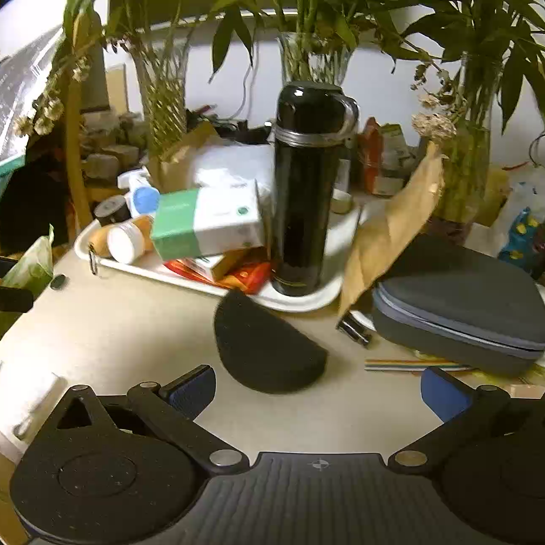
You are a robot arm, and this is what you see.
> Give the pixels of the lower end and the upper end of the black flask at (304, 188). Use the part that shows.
(290, 295) and (320, 83)
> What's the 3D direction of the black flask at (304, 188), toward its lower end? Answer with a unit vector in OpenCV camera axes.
[-0.04, 0.72, 0.69]
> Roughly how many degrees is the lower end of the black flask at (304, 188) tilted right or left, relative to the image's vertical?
8 degrees left
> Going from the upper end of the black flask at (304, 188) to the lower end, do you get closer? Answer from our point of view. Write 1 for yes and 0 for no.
0
